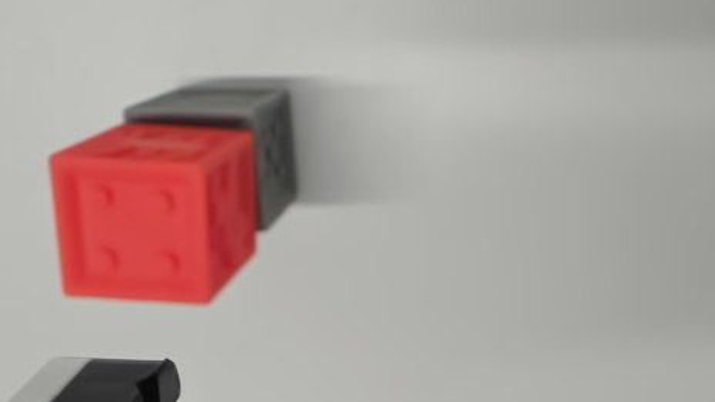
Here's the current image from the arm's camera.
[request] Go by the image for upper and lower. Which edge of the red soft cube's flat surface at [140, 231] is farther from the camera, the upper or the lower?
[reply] lower
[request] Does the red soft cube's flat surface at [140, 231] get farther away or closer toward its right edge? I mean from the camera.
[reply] closer
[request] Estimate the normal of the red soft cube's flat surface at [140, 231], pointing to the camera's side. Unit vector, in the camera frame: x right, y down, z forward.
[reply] x=-0.20, y=0.27, z=-0.94
